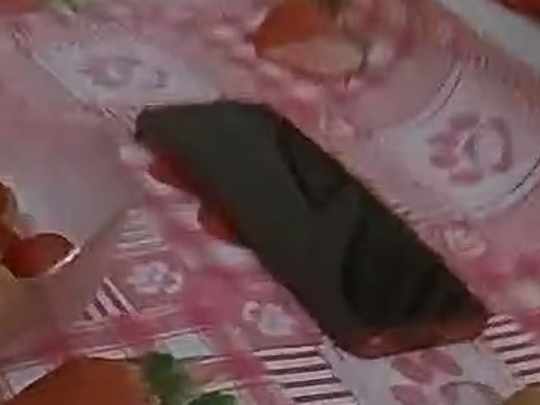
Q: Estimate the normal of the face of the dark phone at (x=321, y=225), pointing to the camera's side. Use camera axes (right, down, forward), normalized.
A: x=0.21, y=-0.84, z=-0.50
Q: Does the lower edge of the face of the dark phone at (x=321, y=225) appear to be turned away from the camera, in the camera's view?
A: No
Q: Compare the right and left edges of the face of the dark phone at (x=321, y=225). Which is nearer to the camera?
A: Left
